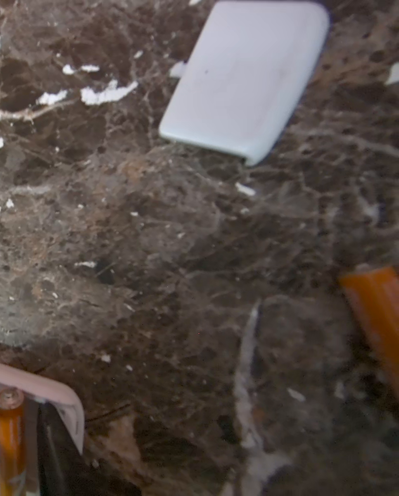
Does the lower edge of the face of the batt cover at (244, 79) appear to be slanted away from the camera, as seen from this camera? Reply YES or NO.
NO
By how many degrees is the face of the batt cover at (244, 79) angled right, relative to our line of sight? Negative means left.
14
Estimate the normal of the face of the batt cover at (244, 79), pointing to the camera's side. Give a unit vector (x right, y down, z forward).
[0.20, -0.14, -0.97]
